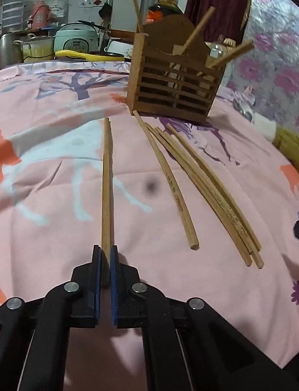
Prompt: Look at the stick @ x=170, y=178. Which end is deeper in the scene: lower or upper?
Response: upper

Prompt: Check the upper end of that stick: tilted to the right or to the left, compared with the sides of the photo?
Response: left

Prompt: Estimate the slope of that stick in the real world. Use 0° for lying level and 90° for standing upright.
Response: 1°

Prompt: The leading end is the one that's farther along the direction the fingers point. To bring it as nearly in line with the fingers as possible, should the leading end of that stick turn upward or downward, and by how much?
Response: turn it 40° down

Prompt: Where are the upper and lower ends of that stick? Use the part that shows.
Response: x=135, y=110 and x=196, y=249

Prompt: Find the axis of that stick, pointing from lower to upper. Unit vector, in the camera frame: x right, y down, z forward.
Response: [-0.25, -0.79, 0.56]

